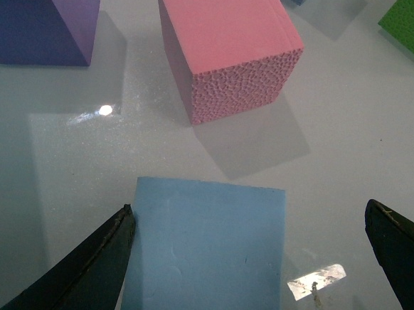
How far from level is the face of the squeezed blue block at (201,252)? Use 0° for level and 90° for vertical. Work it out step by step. Normal (right, down, forward): x=0.02, y=-0.31, z=-0.95
Up: x=0.06, y=-0.31, z=-0.95
Result: 2°
